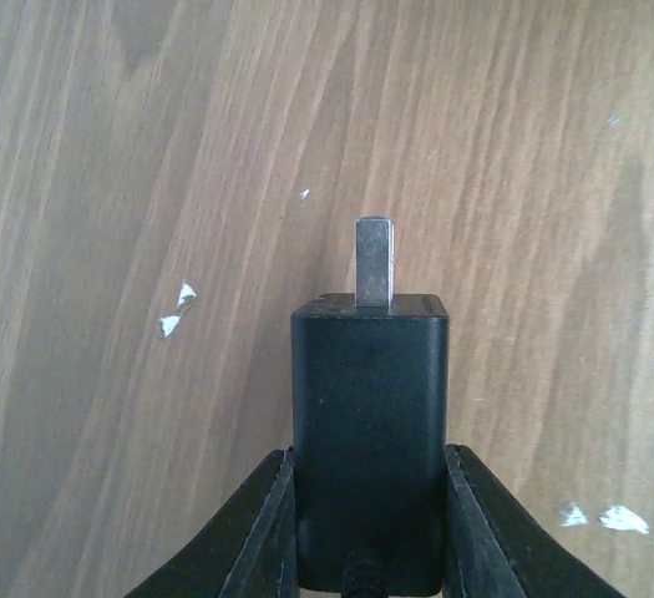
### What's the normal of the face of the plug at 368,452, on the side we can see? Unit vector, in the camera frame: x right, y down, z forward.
(-0.16, 0.05, -0.99)

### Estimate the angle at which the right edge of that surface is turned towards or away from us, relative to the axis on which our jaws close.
4 degrees towards us.

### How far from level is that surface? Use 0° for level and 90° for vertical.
13 degrees.

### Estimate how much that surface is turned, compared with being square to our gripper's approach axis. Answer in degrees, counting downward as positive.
-22

